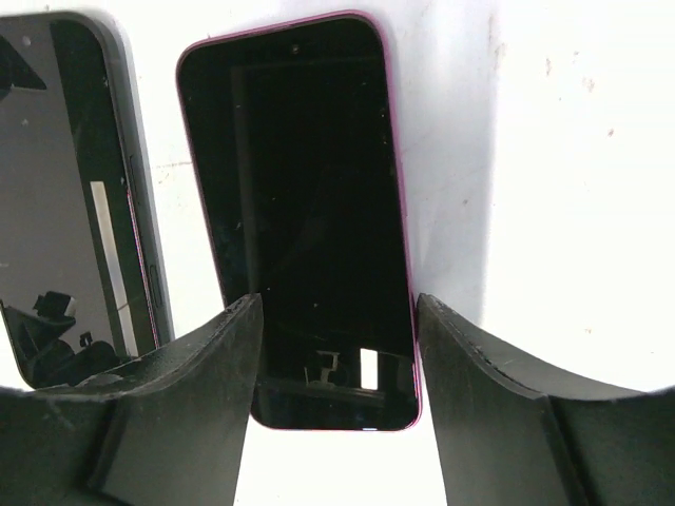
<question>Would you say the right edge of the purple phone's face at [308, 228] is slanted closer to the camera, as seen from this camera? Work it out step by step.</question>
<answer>Normal (right, down, forward): (-0.13, 0.28, -0.95)
Result: yes</answer>
